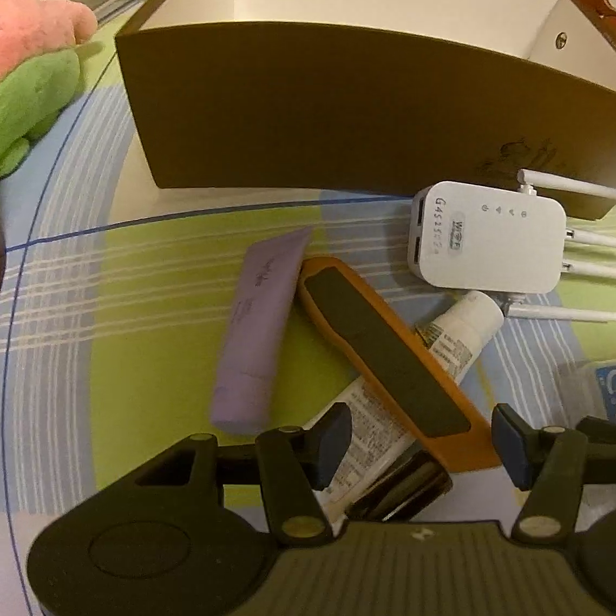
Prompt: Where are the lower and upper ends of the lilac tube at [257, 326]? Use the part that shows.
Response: [236, 433] and [285, 220]

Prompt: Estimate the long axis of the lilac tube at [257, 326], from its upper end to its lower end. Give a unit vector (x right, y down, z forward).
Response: [-0.15, 0.83, -0.53]

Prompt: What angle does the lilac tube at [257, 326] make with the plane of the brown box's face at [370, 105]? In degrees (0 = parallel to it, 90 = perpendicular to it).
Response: 78 degrees.

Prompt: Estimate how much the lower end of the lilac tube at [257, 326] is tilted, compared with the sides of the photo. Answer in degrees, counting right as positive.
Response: -13

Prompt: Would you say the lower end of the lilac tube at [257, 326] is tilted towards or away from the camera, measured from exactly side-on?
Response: Towards the camera.

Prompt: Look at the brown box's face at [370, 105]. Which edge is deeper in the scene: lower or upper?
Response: The lower edge.

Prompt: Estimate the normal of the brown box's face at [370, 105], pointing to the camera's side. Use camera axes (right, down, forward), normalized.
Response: [-0.02, 0.92, -0.39]

